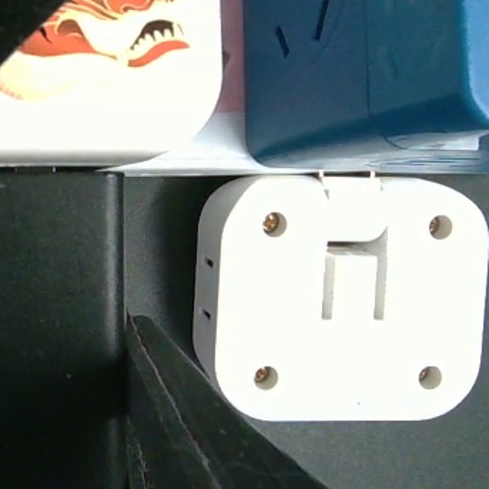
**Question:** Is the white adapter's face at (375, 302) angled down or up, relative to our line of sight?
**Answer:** down

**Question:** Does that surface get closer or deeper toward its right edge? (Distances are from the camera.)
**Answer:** deeper

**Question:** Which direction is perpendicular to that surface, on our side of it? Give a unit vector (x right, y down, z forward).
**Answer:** [0.38, 0.15, -0.91]

